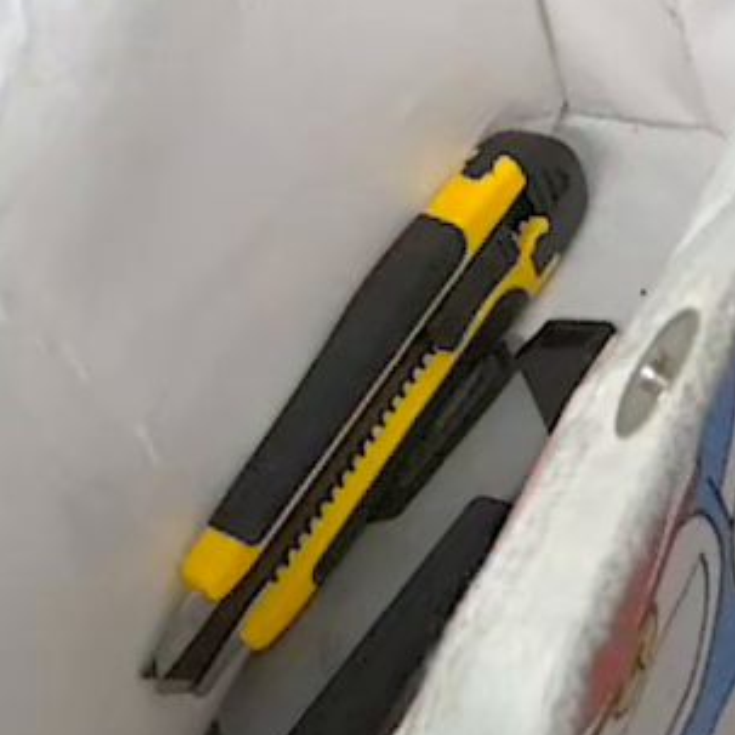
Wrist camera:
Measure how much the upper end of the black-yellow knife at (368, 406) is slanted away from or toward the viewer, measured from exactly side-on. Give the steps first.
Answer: Ends: upper (559, 140); lower (164, 688)
Axis, lower to upper (right, down, forward): [0.58, -0.74, 0.34]
Result: 20° away
